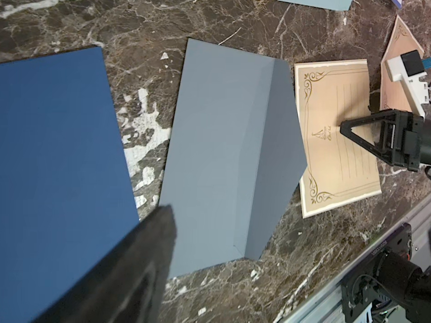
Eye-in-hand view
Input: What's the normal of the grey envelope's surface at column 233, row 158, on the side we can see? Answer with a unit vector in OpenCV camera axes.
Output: x=0.46, y=0.29, z=-0.84
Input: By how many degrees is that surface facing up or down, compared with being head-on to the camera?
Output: Down by 19 deg.
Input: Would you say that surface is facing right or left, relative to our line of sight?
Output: Right.
